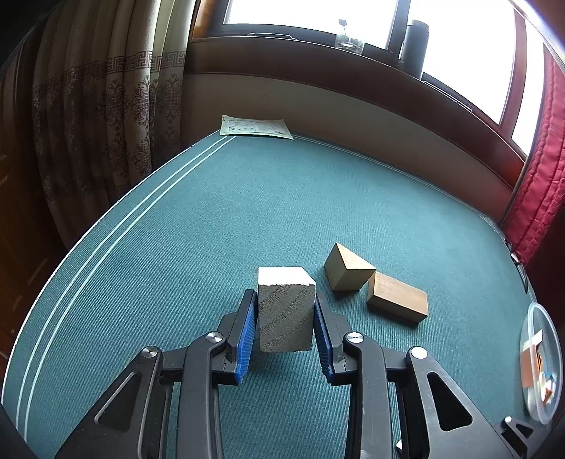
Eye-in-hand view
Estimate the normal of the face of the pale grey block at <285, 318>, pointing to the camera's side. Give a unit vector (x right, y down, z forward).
(0.06, 0.03, -1.00)
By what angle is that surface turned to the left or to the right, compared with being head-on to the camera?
right by 4 degrees
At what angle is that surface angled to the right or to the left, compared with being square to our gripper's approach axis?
right by 3 degrees
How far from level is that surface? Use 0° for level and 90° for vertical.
49 degrees
